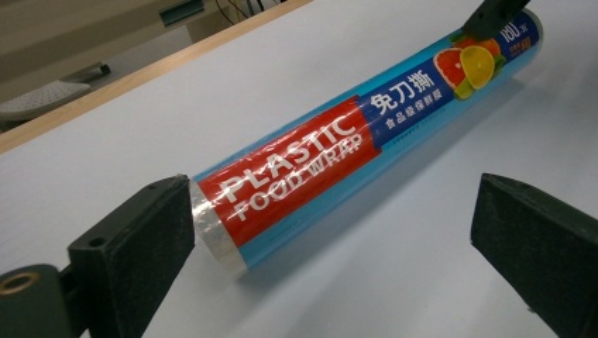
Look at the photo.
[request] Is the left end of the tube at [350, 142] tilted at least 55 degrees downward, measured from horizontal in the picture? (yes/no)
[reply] no
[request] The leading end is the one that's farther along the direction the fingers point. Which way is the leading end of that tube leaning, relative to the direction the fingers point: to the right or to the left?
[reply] to the right
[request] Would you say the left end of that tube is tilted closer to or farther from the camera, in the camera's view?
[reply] closer to the camera
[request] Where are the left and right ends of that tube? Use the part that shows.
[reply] [200, 240] and [538, 19]
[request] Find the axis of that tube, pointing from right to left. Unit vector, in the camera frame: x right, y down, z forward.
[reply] [-0.79, 0.51, -0.33]
